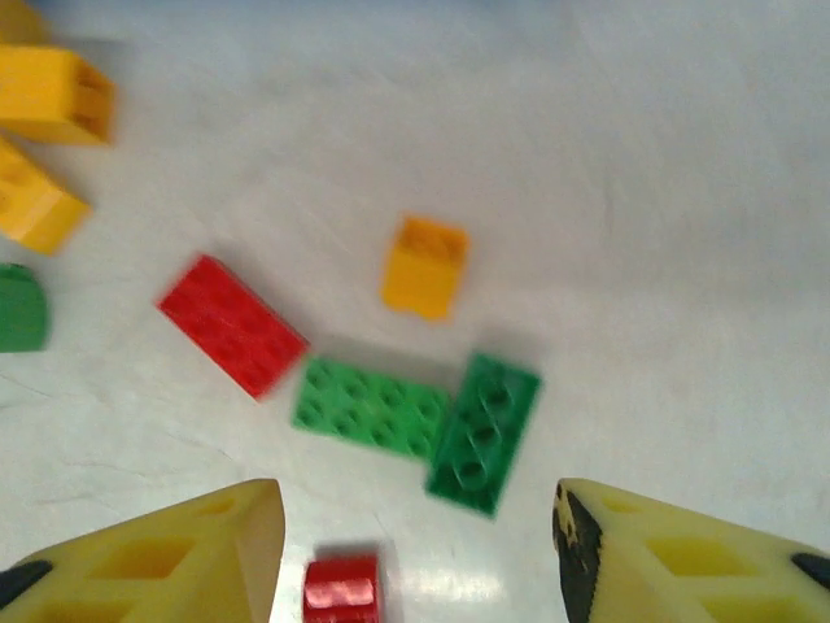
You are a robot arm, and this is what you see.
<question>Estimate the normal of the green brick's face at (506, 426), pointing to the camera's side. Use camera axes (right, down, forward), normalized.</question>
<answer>[-0.12, -0.07, -0.99]</answer>
